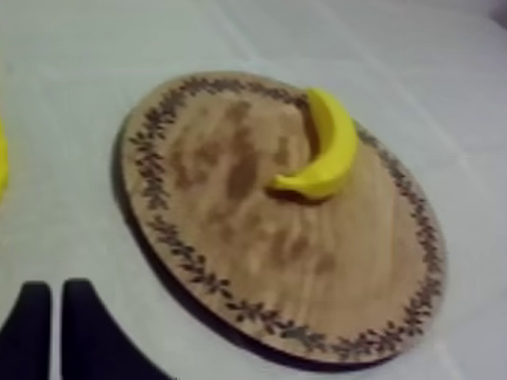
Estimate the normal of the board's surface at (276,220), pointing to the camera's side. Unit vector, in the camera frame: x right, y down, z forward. [0.39, -0.66, -0.64]
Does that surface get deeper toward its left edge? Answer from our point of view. Nope
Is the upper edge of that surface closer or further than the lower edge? Further
